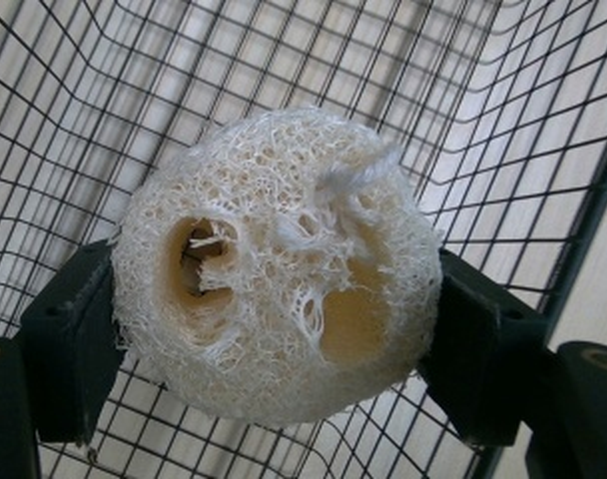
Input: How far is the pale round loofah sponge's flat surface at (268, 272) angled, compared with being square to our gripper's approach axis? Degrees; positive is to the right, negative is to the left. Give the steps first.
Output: Normal (right, down, forward): [0.15, 0.05, -0.99]
Fingers: [-0.18, -0.30, 0.94]
Result: -2
